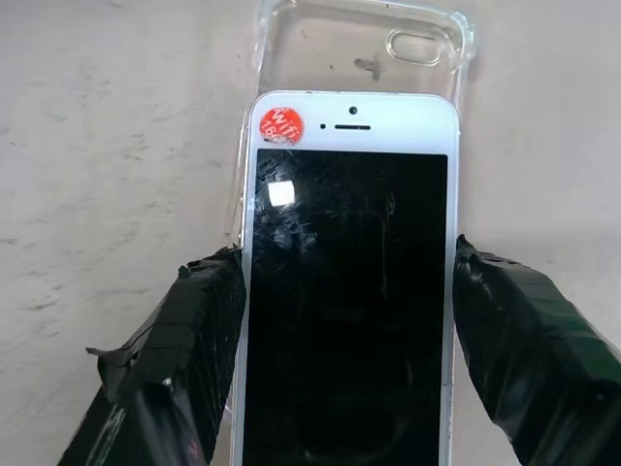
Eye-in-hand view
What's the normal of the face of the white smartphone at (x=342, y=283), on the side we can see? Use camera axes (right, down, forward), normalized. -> [-0.01, -0.05, -1.00]
